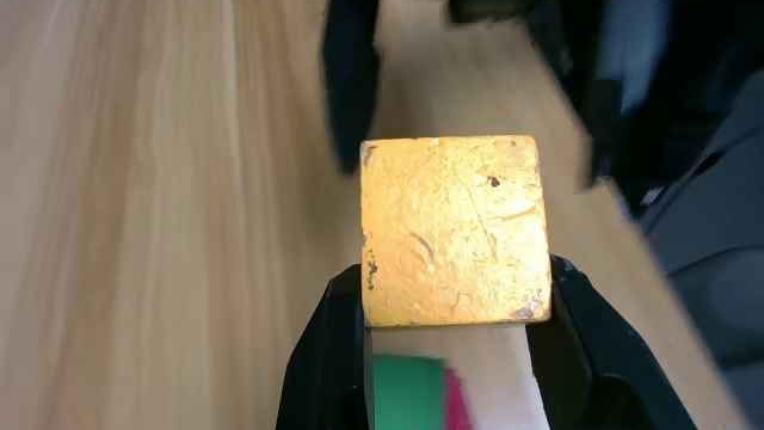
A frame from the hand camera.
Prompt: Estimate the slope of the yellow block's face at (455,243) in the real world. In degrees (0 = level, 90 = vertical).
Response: 13°.

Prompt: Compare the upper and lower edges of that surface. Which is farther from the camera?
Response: The upper edge.

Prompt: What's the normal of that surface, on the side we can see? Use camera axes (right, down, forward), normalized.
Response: x=-0.05, y=-0.34, z=-0.94

